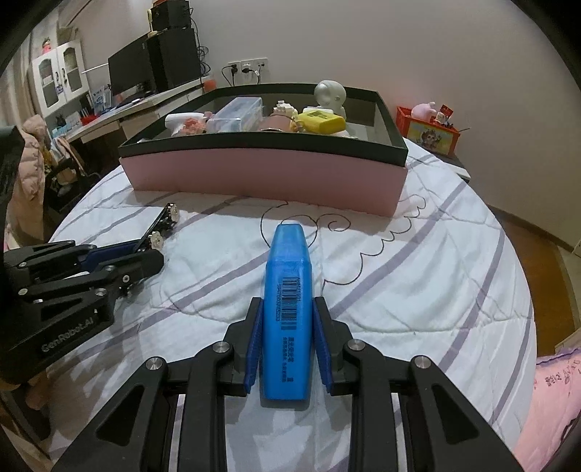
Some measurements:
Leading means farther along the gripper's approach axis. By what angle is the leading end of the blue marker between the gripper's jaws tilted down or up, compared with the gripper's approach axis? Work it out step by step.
Ends: upper column 288, row 224; lower column 286, row 400
Axis, lower to upper (right, down, forward): x=0.00, y=-0.79, z=0.61
Fingers: x=-0.02, y=-0.20, z=0.98
Result: up by 41°
